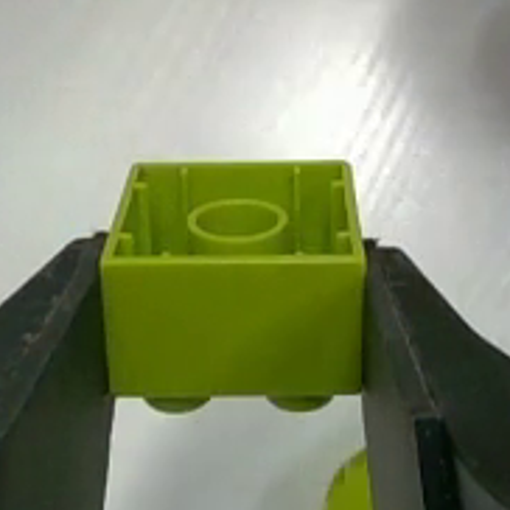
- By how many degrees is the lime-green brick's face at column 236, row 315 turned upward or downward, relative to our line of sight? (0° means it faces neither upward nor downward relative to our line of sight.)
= down by 29 degrees
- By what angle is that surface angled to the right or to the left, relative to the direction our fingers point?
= left by 2 degrees
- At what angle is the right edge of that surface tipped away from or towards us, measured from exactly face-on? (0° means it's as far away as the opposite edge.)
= towards by 4 degrees
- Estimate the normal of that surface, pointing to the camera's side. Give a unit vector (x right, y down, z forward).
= (-0.05, 0.44, -0.90)
